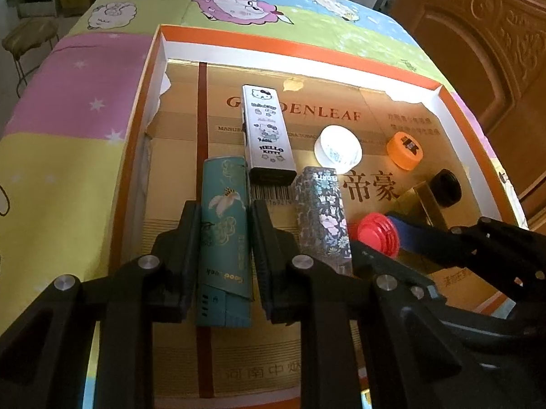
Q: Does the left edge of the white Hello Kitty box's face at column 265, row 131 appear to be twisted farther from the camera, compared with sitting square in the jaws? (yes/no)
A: no
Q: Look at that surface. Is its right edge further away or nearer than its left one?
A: further away
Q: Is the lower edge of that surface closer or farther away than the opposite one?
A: closer
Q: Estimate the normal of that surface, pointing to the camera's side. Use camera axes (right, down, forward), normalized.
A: (0.29, -0.54, -0.79)
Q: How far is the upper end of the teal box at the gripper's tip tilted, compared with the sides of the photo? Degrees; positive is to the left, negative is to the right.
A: 0
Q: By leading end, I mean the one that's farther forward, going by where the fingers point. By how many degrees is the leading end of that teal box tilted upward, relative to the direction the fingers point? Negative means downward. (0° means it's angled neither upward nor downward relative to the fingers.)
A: 39
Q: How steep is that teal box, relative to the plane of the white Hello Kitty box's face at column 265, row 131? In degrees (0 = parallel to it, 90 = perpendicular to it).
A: 11°
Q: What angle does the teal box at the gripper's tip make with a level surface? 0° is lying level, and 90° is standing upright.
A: 6°
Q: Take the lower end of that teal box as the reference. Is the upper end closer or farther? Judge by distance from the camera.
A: farther
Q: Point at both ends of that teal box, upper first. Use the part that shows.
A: column 224, row 156 and column 223, row 327
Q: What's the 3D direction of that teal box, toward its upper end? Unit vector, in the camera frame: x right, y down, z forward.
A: (-0.08, -0.93, 0.36)
